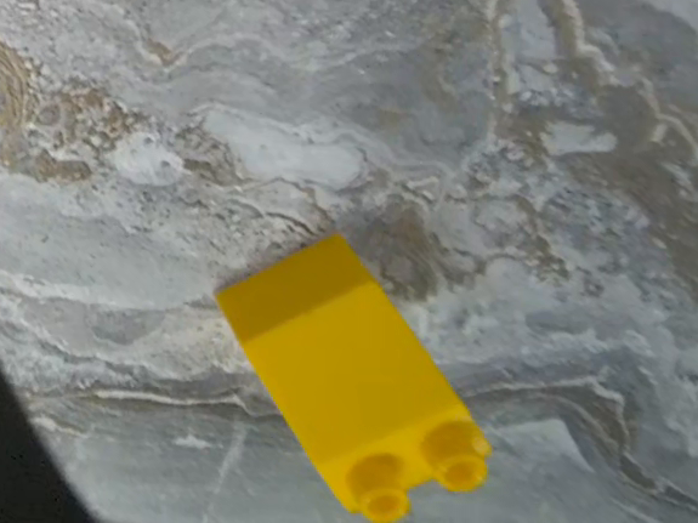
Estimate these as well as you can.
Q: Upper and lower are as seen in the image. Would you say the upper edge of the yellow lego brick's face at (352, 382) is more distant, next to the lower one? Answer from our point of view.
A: No.
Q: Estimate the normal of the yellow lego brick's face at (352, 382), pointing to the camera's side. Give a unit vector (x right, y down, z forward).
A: x=0.14, y=0.08, z=-0.99
